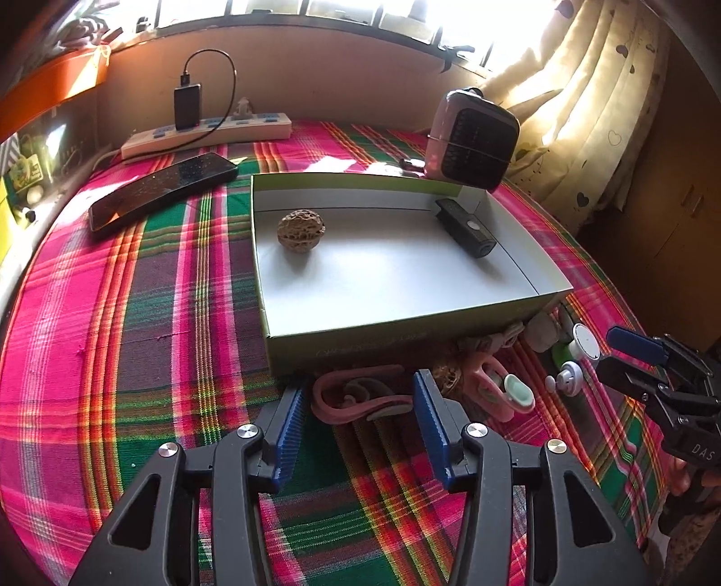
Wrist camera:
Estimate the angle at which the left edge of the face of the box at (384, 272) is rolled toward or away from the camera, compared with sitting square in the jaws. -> toward by 12 deg
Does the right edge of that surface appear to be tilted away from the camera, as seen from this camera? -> yes
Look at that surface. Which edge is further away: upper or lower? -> upper
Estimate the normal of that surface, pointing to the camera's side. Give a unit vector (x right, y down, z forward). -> [0.22, -0.64, -0.73]
